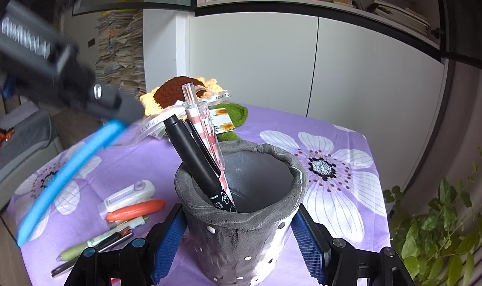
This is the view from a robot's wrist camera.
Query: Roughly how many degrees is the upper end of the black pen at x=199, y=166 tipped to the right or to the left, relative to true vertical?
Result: to the left by 26°
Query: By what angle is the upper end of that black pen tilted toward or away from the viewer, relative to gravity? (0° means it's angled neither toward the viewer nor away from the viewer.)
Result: away from the viewer by 16°
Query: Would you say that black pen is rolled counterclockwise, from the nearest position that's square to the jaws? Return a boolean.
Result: true
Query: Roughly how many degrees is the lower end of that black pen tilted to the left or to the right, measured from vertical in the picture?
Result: to the right by 32°
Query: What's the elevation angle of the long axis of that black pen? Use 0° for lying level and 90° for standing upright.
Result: 61°
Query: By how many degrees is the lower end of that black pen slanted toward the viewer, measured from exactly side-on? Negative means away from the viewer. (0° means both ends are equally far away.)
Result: -20
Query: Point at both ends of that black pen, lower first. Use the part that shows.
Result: x=231, y=215 and x=170, y=116
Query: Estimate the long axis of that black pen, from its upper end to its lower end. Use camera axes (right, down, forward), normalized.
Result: (0.43, 0.85, 0.31)
